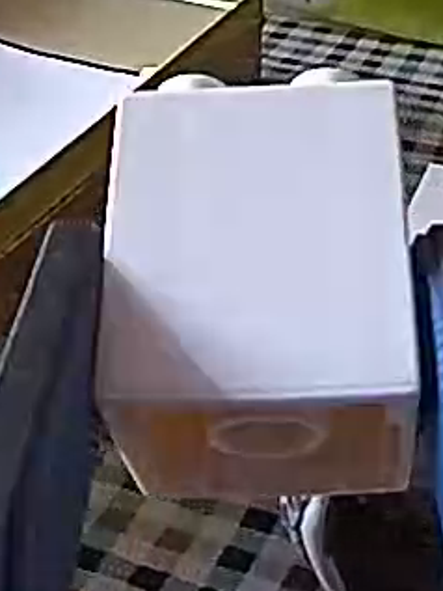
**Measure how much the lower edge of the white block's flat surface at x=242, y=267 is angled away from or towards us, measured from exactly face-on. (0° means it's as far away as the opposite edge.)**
25° towards.

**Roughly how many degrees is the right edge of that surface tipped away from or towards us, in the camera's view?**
5° towards.

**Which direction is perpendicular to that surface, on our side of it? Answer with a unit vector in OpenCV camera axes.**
[-0.10, -0.40, -0.91]

